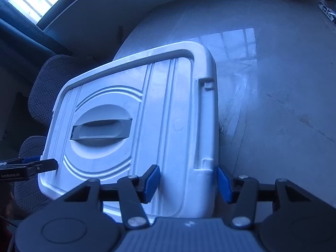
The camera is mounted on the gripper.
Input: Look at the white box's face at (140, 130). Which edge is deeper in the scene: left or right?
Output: left
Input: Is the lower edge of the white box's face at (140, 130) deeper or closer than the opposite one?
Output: closer
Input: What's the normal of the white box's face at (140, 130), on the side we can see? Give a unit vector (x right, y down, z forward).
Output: (-0.44, -0.37, -0.82)
